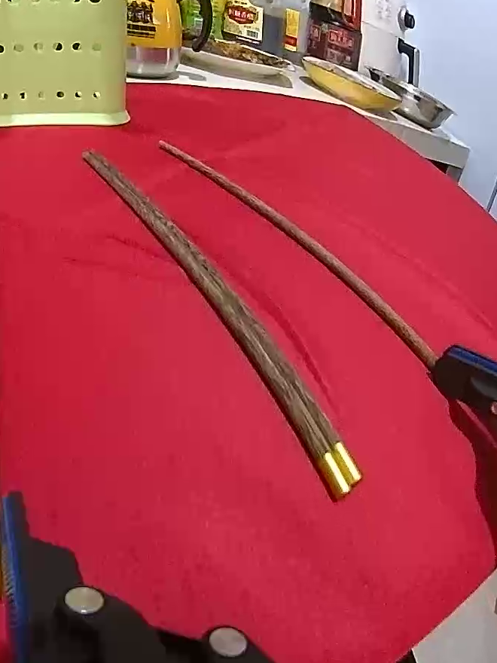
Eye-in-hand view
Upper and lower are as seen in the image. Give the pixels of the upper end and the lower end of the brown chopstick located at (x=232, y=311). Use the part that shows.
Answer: (x=86, y=152) and (x=349, y=492)
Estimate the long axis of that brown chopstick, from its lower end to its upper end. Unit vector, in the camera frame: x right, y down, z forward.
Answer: (-0.53, -0.68, 0.50)
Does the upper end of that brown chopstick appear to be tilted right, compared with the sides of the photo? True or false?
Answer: False
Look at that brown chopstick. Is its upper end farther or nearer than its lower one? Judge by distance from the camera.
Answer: Farther
